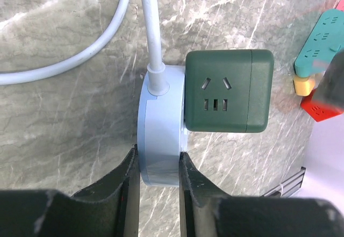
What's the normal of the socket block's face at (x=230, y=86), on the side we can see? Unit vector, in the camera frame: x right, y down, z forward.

[-0.09, 0.14, -0.99]

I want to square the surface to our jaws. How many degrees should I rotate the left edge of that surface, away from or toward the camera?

turn it 5 degrees toward the camera

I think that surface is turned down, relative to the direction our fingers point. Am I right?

no

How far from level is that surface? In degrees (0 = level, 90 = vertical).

46 degrees

